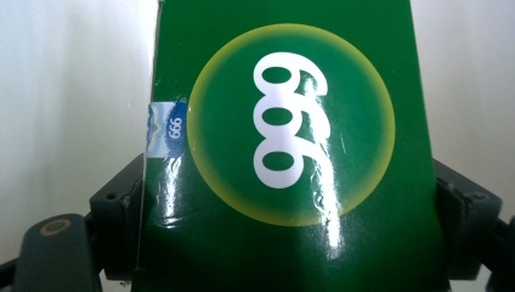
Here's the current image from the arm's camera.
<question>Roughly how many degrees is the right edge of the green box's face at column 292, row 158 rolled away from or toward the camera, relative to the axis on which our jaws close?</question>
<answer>0°</answer>
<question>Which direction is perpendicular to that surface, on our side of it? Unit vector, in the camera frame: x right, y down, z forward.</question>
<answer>x=0.02, y=-0.15, z=-0.99</answer>
